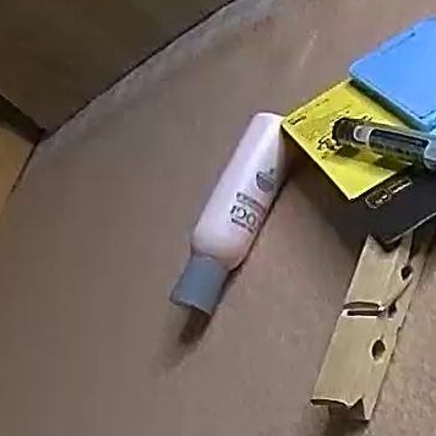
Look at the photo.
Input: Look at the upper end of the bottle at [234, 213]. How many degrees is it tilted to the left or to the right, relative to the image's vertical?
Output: right by 25 deg
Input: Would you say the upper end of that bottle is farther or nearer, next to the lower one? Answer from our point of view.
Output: farther
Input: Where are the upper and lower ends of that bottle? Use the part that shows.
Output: [282, 118] and [190, 310]
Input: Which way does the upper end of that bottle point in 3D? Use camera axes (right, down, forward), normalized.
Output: x=0.39, y=-0.90, z=0.18
